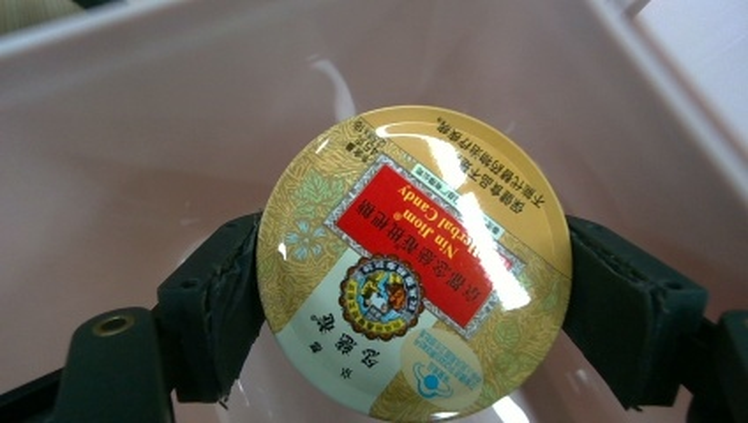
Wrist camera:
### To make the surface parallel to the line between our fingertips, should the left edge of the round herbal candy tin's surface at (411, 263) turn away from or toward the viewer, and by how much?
turn it 1 deg away from the viewer

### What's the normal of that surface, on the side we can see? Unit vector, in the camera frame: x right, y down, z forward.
(0.02, -0.09, -1.00)

